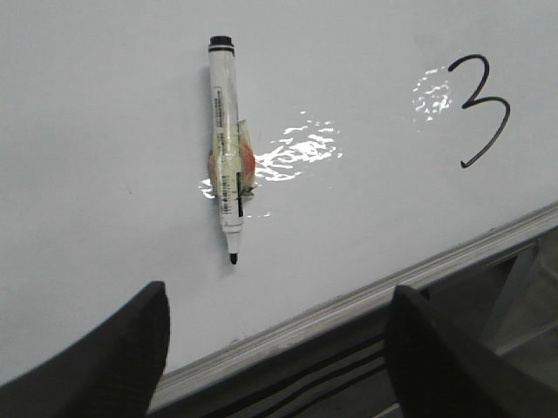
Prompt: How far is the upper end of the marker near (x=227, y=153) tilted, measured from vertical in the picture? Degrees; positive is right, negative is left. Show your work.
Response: Ends: upper (x=219, y=36); lower (x=233, y=263)
Result: -4

